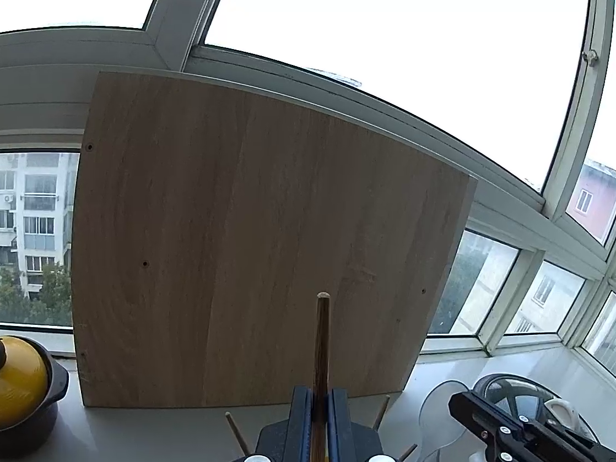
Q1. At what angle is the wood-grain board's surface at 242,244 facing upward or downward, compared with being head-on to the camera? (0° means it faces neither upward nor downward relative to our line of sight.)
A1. Downward by 15 degrees

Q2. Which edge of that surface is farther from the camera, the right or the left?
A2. The right edge

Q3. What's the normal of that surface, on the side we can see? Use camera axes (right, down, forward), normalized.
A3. x=0.40, y=0.23, z=-0.89

